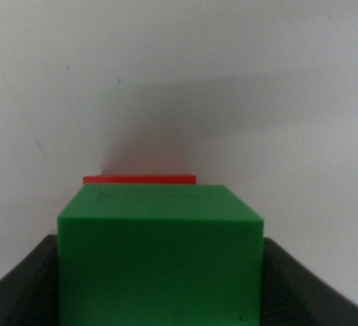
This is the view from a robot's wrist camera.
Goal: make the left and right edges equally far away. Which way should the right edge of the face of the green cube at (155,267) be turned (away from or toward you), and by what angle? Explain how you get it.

Normal (right, down, forward): [0.11, 0.04, -0.99]
Result: turn it toward me by 3°

